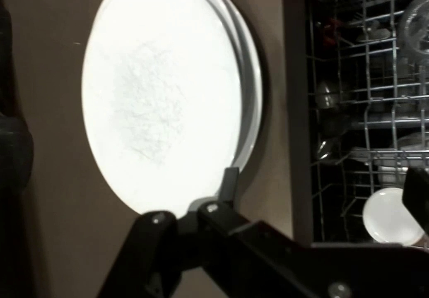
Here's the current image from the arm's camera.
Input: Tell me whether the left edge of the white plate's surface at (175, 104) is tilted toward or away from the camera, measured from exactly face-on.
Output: Away
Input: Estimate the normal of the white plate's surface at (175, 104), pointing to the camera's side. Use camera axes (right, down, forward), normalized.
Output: [-0.60, 0.10, -0.80]
